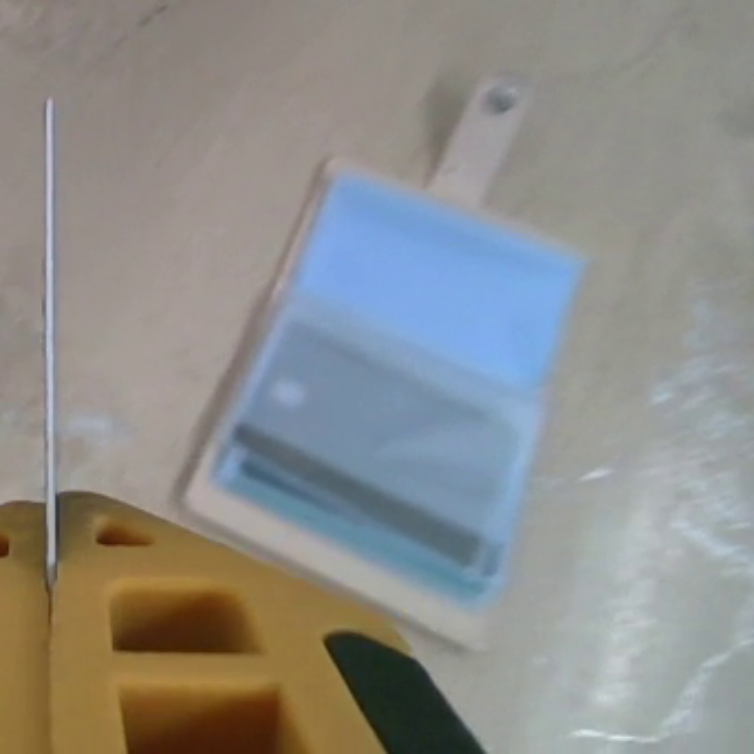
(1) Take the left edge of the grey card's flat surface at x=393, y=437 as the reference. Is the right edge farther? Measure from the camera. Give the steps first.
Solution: Normal (right, down, forward): (0.30, -0.32, -0.90)
Result: Yes.
